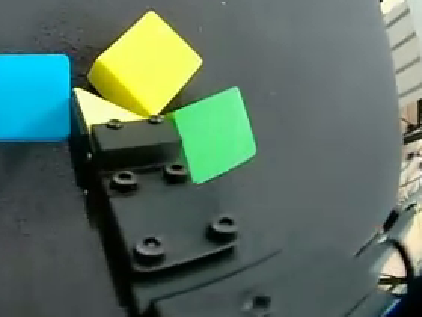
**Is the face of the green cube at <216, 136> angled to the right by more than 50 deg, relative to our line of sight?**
No.

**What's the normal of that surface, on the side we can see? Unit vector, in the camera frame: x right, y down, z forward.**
(0.49, 0.00, -0.87)

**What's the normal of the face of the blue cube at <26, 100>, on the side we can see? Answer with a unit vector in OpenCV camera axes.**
(0.50, 0.03, -0.86)

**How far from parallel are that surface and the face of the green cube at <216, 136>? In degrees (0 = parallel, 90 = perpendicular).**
2 deg.

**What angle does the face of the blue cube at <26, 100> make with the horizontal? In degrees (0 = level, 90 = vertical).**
1 deg.

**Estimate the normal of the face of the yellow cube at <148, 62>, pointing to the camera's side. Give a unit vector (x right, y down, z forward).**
(0.48, -0.02, -0.88)

